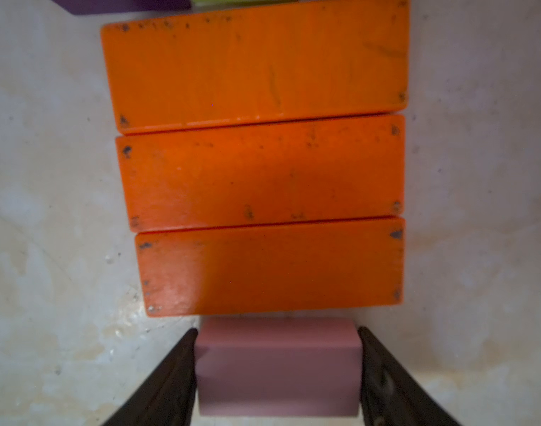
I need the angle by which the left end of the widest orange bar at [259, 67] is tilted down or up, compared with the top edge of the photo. 3 degrees down
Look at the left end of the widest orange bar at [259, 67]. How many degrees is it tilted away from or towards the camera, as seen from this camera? 4 degrees away
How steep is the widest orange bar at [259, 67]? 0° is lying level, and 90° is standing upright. 1 degree
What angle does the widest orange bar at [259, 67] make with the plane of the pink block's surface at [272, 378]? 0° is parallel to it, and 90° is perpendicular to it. 0 degrees
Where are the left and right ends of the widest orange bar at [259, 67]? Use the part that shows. [101, 76] and [414, 58]
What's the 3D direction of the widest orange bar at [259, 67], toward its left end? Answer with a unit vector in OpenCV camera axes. (-1.00, 0.04, 0.04)
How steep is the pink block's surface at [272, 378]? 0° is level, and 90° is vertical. 4 degrees
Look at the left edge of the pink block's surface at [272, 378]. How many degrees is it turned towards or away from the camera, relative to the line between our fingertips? 1 degree away
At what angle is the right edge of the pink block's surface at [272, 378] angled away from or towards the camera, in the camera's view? 2 degrees towards
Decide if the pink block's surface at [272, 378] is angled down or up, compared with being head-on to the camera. down
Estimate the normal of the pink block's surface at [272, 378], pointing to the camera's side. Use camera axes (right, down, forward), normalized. (-0.03, 0.10, -0.99)
